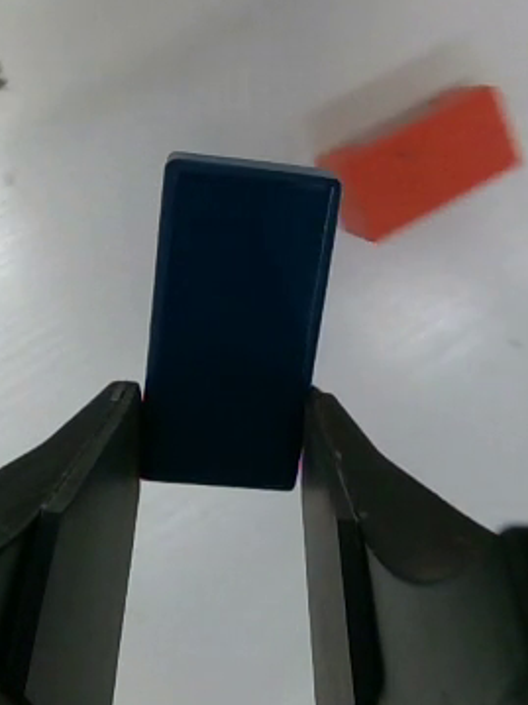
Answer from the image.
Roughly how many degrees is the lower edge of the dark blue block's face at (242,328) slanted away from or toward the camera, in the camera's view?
away by 17 deg
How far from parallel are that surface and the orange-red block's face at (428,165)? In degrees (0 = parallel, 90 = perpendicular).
11 deg
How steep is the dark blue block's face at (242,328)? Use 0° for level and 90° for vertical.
11 deg
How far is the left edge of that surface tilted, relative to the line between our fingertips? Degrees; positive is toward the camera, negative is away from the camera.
3
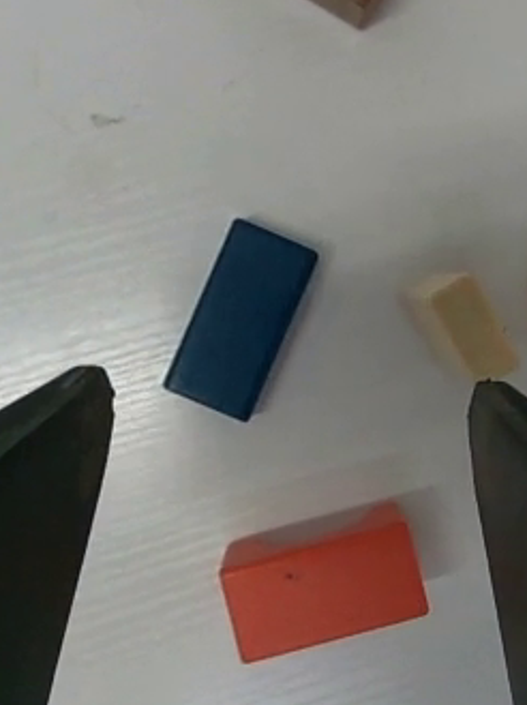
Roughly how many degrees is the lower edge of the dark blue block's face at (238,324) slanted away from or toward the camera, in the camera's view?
away by 2 deg
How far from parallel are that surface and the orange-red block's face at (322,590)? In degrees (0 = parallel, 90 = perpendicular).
2 deg
